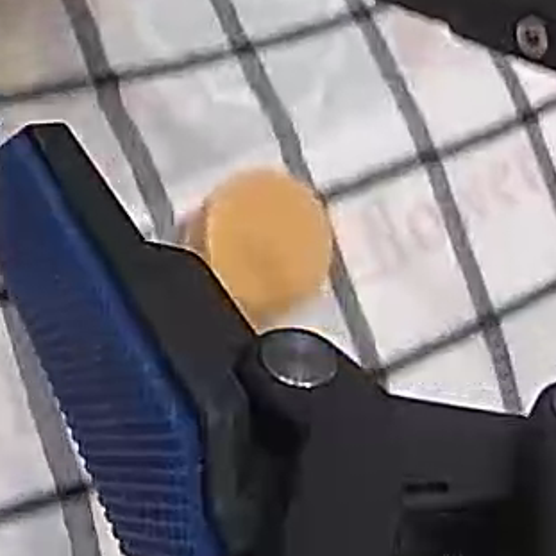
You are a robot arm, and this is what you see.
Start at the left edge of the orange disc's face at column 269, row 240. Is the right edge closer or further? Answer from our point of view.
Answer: further
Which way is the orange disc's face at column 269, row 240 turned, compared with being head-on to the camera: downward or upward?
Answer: up
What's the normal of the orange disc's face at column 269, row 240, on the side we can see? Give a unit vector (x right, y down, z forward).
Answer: [0.50, -0.25, -0.83]
